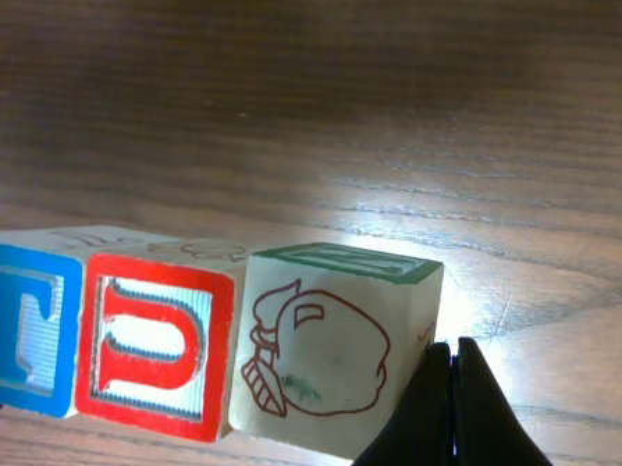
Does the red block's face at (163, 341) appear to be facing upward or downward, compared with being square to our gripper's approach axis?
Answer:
upward
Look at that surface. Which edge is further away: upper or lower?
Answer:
the lower edge
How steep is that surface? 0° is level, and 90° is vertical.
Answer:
13 degrees
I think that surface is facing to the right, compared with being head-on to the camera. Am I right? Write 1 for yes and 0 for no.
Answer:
0
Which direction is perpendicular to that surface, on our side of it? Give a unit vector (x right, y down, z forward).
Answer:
[-0.45, 0.08, -0.89]
